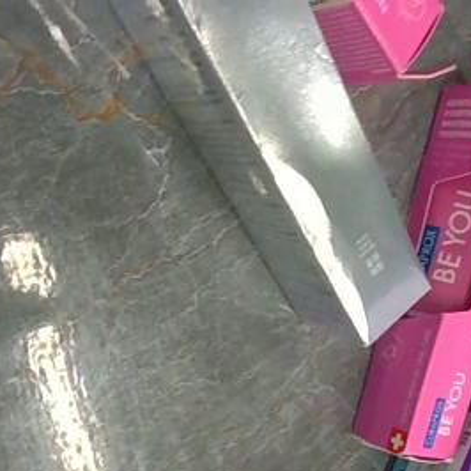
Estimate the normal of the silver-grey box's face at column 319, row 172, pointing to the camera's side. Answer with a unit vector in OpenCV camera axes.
x=0.49, y=0.08, z=-0.87
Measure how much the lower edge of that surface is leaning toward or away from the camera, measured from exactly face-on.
1 degree away
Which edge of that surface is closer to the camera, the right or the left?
left
